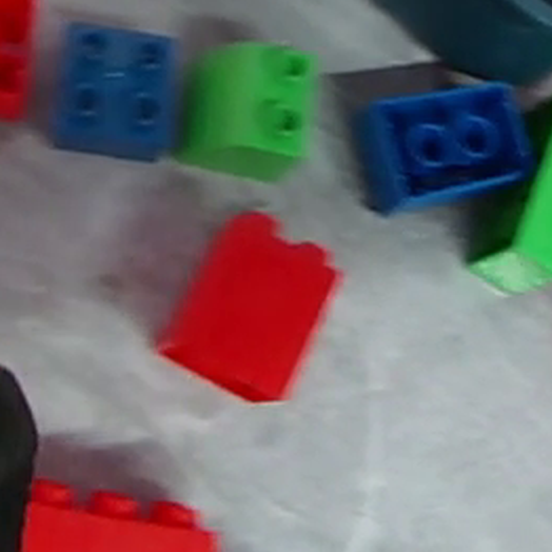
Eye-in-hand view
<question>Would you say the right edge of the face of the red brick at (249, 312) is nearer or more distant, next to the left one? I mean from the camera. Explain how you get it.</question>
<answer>Normal (right, down, forward): x=0.29, y=-0.16, z=-0.94
Result: More distant</answer>
